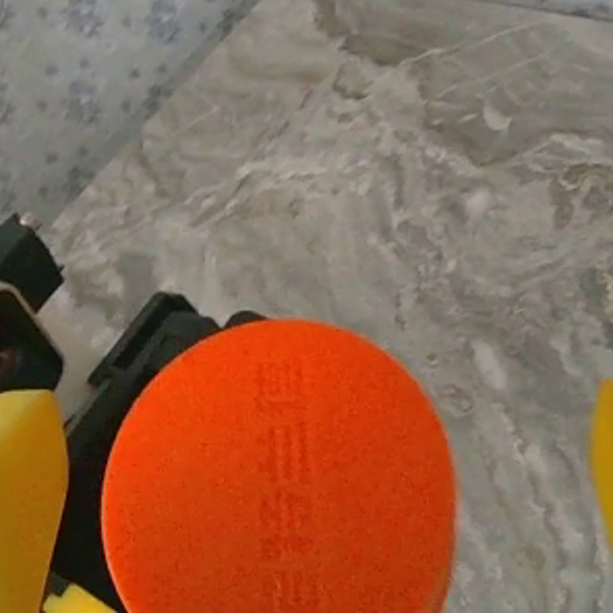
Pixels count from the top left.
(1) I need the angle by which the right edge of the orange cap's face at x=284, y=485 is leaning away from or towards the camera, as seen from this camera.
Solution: 4° towards.
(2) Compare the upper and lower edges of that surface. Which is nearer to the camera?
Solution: Lower.
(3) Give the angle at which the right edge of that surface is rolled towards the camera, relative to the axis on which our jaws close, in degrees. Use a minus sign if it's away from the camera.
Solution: 1
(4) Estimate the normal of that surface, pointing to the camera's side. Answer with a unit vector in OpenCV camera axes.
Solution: [-0.04, -0.47, -0.88]
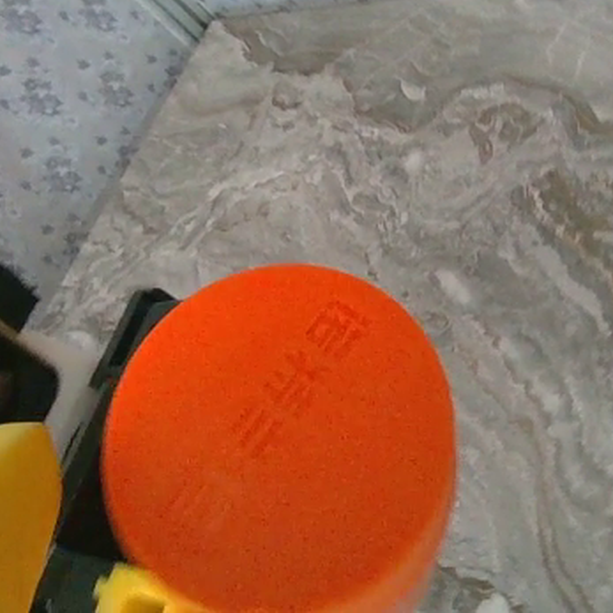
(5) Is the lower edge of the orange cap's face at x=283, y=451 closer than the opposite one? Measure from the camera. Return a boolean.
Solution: True
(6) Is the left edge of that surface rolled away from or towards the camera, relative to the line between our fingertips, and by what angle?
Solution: 3° away.
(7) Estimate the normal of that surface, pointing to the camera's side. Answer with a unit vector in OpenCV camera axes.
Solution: [-0.12, -0.43, -0.90]
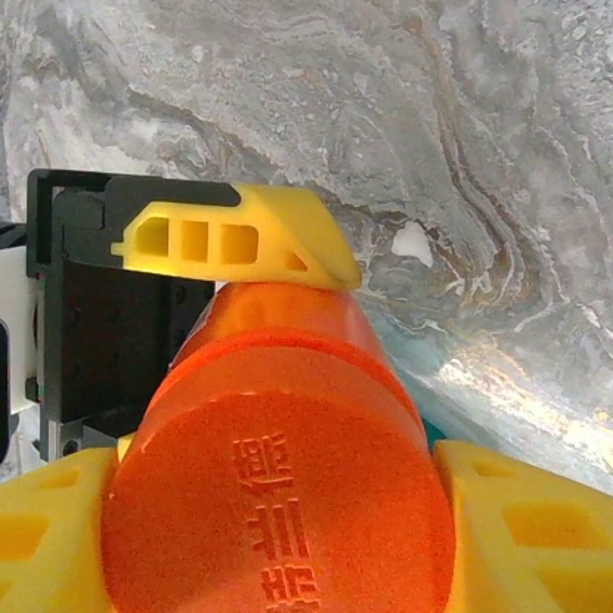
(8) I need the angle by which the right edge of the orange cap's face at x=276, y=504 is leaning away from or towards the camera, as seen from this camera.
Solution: 0°.
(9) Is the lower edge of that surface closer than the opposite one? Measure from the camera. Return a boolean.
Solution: False
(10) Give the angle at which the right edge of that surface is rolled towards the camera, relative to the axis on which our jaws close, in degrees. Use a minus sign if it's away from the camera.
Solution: 1
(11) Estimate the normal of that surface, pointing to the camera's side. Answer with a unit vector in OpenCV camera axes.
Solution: [0.05, 0.20, -0.98]
